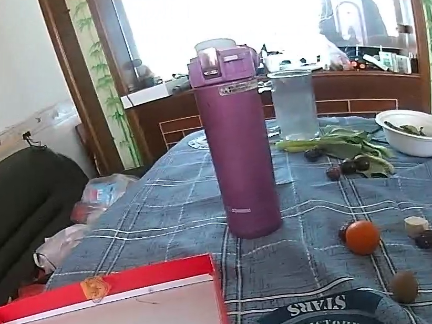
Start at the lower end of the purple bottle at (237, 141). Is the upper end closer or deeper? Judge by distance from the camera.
Closer
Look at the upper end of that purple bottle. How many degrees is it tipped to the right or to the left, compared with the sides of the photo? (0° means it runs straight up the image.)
13 deg left
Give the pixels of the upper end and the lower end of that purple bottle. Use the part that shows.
(213, 48) and (257, 237)
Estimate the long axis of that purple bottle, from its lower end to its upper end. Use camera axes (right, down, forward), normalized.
[-0.24, -0.91, -0.33]
